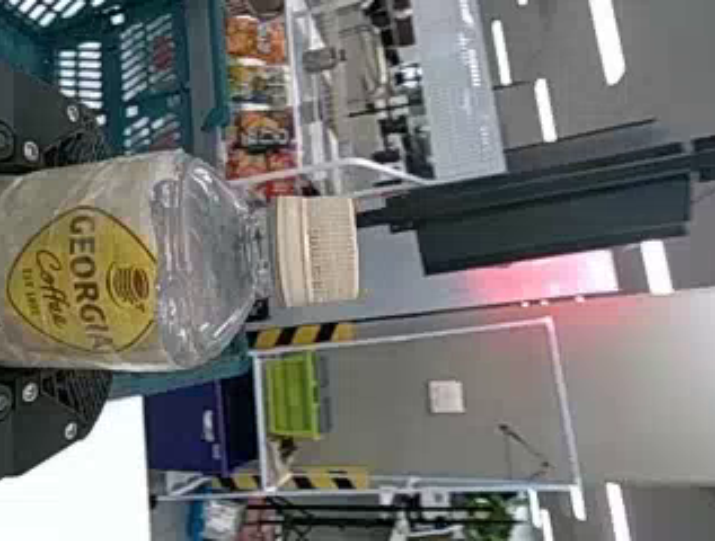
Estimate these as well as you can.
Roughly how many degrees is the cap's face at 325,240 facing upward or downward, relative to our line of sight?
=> 6° up.
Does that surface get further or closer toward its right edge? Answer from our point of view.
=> Further.
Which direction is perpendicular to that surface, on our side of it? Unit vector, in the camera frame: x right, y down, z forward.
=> [0.41, -0.04, -0.91]
